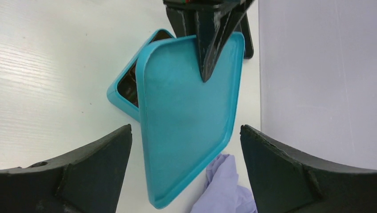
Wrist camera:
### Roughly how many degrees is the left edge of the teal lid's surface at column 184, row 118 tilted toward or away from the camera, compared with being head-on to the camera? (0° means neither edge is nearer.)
54° toward

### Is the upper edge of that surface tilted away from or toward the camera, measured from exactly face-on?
toward

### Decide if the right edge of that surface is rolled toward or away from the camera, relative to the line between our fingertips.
away

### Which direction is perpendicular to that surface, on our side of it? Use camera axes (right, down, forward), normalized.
x=0.79, y=0.24, z=-0.57

